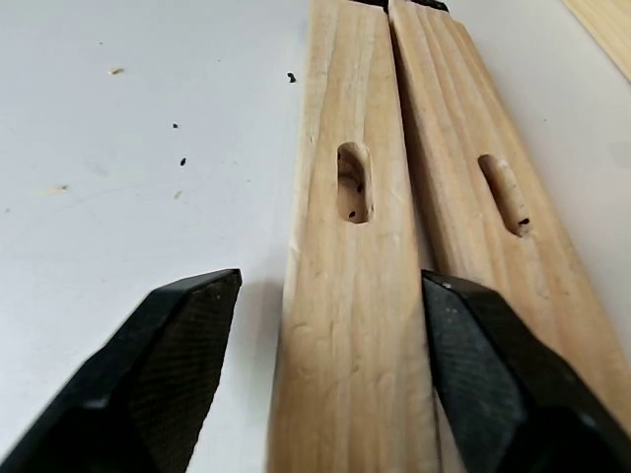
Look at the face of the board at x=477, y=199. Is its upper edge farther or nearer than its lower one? Farther.
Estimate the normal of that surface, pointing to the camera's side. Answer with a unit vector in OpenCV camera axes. x=0.03, y=-0.49, z=-0.87
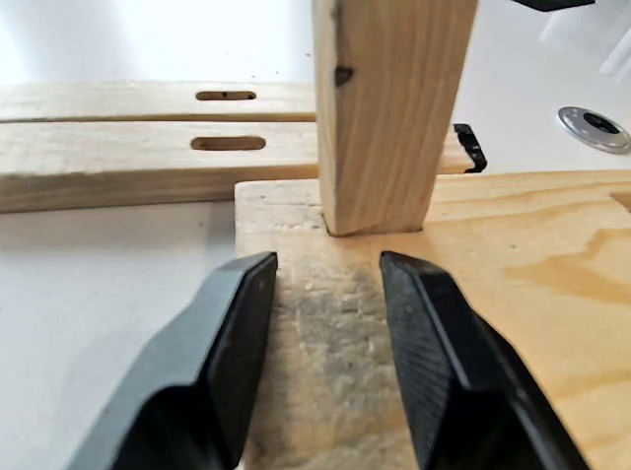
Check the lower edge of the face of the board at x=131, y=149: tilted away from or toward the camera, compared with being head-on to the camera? Toward.
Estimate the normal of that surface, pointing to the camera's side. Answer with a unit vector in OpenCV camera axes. x=0.09, y=-0.62, z=-0.78
